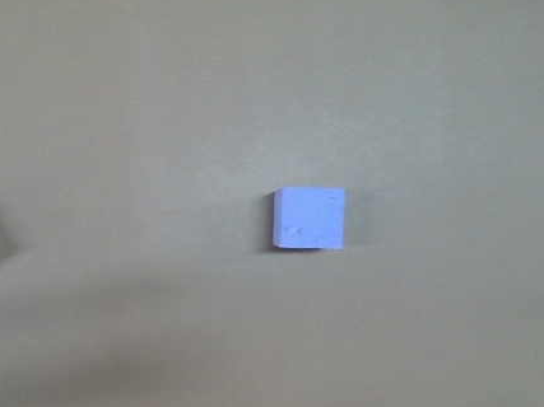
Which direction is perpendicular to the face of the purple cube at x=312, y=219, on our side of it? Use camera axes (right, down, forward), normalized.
x=0.13, y=-0.04, z=-0.99
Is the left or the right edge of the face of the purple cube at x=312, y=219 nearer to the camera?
Left.
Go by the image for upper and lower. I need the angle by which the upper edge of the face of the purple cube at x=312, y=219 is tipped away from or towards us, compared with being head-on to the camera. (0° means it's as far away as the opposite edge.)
1° away.
